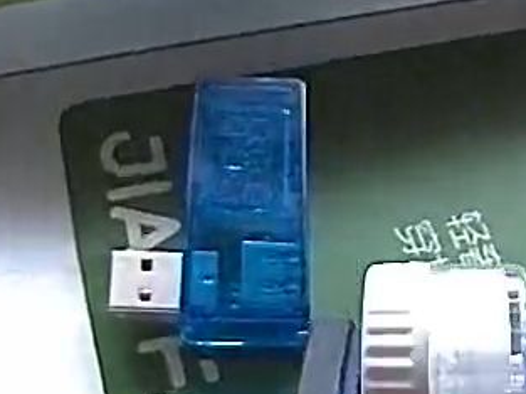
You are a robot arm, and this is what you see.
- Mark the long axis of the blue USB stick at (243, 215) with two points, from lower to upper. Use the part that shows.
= (245, 353) and (243, 76)
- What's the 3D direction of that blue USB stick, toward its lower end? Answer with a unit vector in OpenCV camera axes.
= [0.01, 0.85, -0.52]
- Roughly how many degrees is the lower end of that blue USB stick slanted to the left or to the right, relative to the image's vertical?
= 0 degrees.
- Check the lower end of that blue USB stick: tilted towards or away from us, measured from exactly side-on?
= Towards us.
